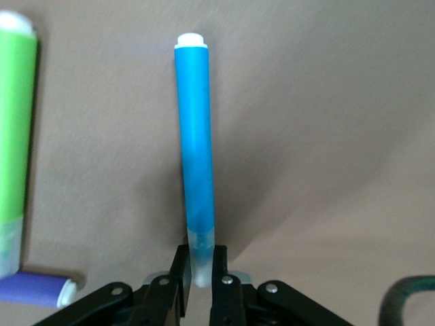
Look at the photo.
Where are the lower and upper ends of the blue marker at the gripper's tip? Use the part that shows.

(205, 286) and (188, 33)

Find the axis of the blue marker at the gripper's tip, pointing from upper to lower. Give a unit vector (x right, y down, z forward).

(0.04, 0.95, 0.30)

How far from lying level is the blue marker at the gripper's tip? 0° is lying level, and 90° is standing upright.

2°

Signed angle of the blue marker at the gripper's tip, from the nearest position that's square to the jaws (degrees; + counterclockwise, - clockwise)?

2

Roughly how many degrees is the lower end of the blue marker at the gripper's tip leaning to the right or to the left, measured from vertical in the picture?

to the right by 4°

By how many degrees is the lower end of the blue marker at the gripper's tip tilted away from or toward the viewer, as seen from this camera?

away from the viewer by 21°

